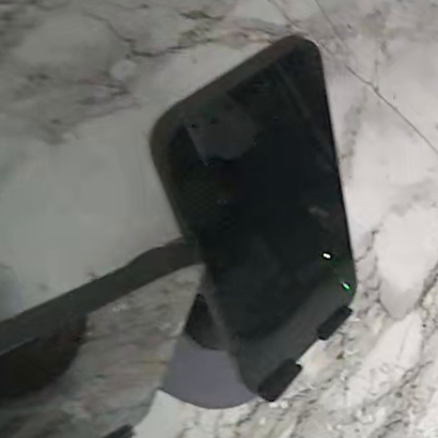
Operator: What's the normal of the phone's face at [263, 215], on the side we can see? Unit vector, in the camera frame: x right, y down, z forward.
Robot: x=0.65, y=0.41, z=-0.63
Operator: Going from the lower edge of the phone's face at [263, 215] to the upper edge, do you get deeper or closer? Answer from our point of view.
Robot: closer
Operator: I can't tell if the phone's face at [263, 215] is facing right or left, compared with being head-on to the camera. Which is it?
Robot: right
